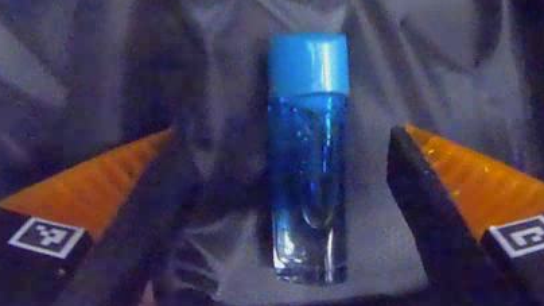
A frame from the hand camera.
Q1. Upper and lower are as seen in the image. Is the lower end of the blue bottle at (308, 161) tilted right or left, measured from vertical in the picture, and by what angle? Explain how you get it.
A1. Ends: lower (306, 285); upper (309, 33)
Result: left by 1 degree

